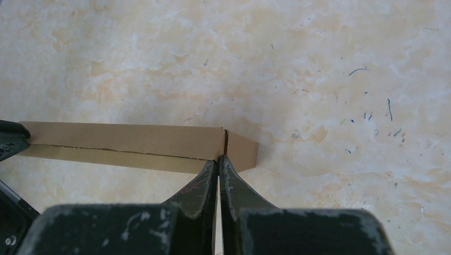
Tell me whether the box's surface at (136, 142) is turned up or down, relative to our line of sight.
up
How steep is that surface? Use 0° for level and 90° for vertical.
25°
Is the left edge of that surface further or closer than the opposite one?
further
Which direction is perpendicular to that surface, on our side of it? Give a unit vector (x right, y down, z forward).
x=-0.17, y=-0.58, z=-0.80
